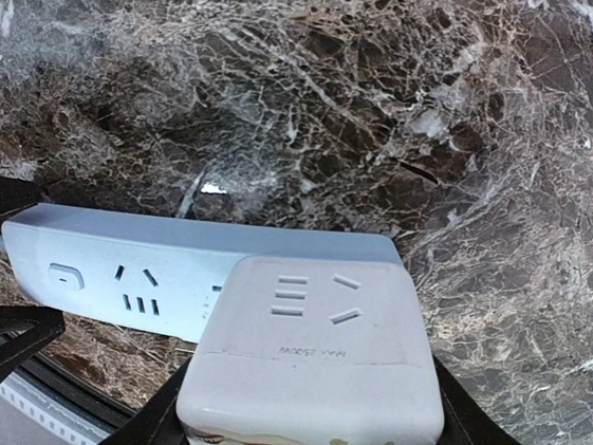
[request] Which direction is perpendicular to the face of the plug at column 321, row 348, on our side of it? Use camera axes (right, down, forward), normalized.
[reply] (0.04, -0.85, -0.52)
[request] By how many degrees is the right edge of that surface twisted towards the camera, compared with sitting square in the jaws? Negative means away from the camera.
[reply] -4
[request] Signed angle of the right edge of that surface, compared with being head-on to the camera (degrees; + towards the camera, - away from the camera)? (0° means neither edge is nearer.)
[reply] -6
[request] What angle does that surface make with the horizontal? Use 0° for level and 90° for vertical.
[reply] 84 deg
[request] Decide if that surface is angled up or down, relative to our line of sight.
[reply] up
